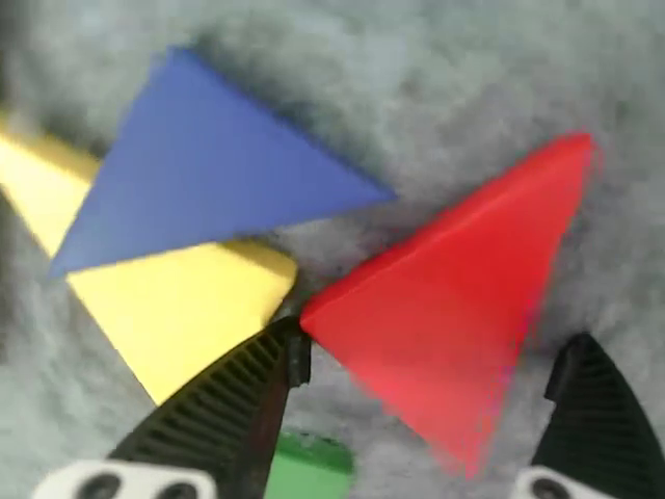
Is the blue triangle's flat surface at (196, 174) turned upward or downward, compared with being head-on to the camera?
Down.
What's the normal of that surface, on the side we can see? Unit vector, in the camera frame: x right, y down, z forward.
(-0.04, 0.49, -0.87)
